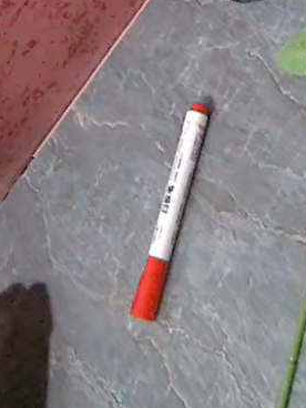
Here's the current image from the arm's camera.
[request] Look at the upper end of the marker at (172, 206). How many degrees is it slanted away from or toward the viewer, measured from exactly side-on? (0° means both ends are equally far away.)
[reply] 6° away from the viewer
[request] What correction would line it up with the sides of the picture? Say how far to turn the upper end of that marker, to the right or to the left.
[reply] turn it 15° to the left
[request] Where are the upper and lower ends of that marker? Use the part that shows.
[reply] (200, 102) and (142, 321)
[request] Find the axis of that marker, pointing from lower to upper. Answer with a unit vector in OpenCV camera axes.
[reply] (0.29, -0.95, 0.09)
